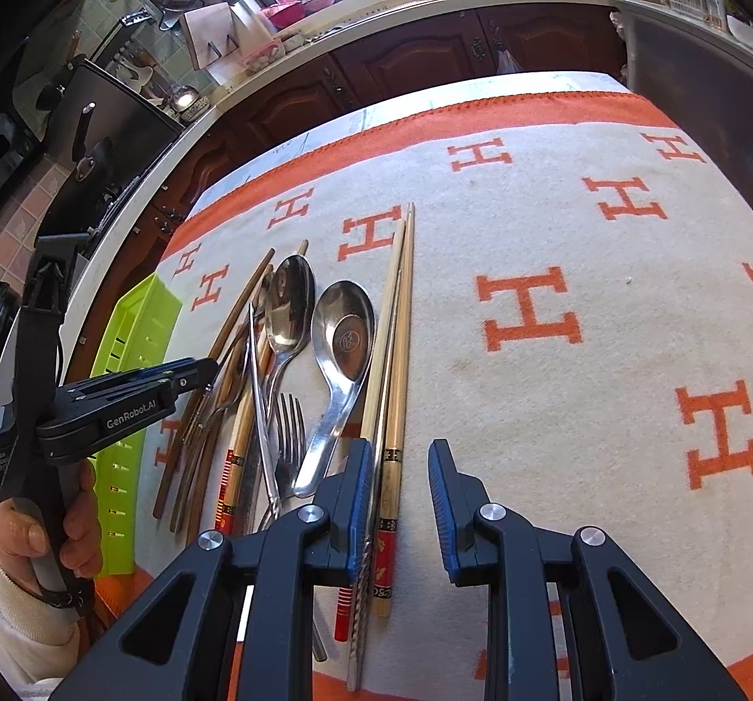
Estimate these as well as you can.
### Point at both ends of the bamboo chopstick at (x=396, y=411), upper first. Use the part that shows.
(x=412, y=204) and (x=380, y=616)

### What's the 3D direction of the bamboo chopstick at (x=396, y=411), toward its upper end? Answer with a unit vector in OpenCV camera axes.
[0.10, -0.89, 0.45]

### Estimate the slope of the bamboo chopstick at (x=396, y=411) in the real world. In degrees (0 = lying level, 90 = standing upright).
1 degree

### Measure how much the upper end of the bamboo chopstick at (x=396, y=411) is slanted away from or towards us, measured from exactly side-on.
Away from us by 25 degrees

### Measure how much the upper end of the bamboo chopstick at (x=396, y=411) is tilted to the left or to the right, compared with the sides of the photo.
To the right by 4 degrees

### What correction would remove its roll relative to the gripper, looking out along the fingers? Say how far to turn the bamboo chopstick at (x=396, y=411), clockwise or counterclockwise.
Turn it counterclockwise by 5 degrees

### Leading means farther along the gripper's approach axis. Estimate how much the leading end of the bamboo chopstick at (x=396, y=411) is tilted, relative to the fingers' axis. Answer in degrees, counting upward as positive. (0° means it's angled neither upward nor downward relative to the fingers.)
52

